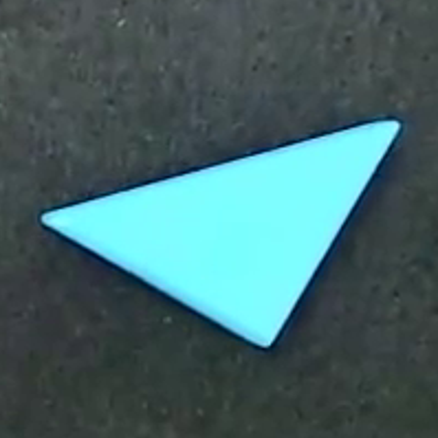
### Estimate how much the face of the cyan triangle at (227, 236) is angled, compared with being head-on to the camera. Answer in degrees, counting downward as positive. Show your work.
Normal (right, down, forward): [0.18, -0.01, -0.98]
Result: 0

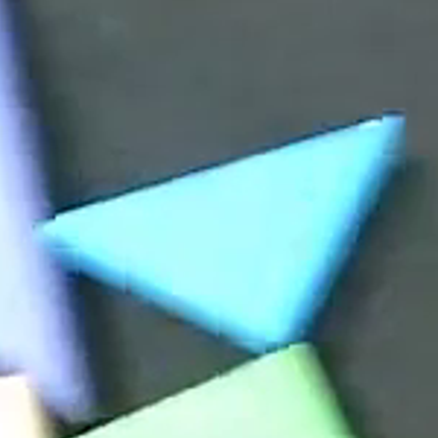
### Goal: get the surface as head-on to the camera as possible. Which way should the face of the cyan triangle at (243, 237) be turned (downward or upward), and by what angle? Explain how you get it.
Normal (right, down, forward): [-0.15, -0.33, -0.93]
Result: turn it down by 19 degrees

